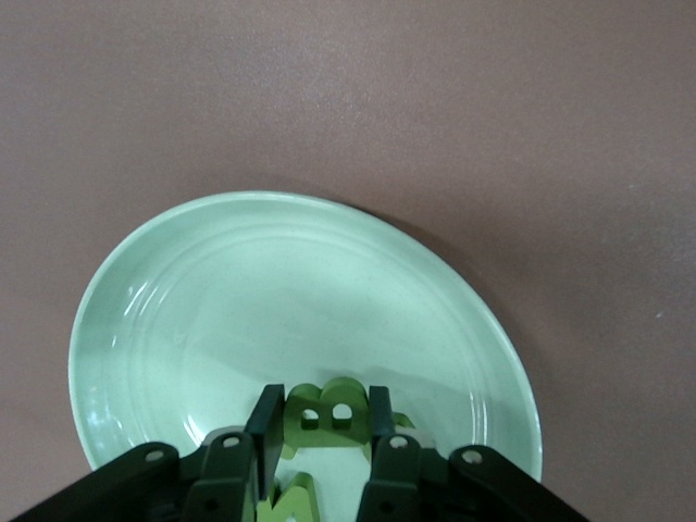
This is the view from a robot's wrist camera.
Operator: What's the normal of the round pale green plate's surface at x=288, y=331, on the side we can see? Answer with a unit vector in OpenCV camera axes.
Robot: x=-0.23, y=0.25, z=-0.94
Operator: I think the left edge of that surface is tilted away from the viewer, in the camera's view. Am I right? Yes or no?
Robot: Yes
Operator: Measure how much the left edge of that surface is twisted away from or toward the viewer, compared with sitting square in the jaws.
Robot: 13° away from the viewer
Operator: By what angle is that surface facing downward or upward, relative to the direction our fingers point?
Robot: 10° downward
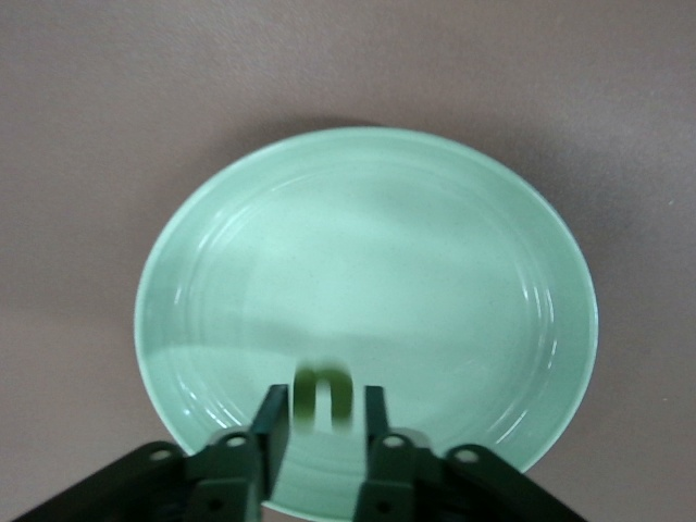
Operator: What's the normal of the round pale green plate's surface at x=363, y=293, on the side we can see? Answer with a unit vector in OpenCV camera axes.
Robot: x=-0.03, y=0.36, z=-0.93
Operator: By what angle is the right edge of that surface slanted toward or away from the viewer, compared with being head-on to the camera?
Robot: 0°
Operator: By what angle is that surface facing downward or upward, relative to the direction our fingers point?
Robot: 16° downward
